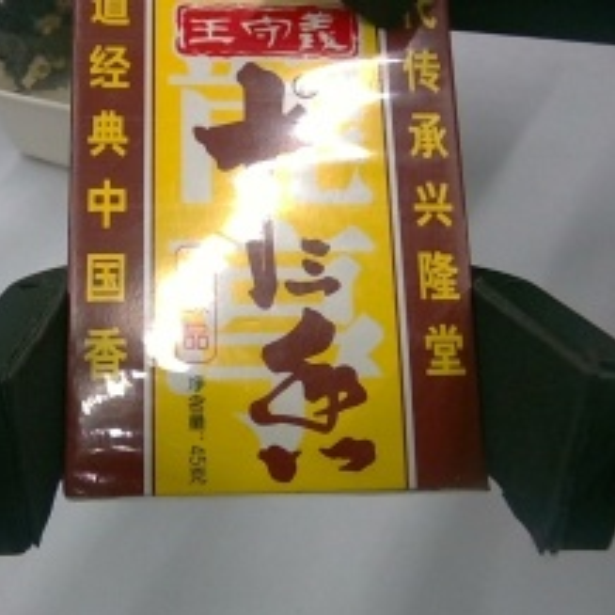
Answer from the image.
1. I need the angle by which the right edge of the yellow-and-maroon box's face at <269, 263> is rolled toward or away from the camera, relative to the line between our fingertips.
Away by 2 degrees.
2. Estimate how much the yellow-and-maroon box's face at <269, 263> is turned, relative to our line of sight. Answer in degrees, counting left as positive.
-6
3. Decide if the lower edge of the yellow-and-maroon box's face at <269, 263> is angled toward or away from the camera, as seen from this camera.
Toward.
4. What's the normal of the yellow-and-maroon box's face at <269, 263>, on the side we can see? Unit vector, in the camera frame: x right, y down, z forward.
x=0.17, y=-0.21, z=-0.96
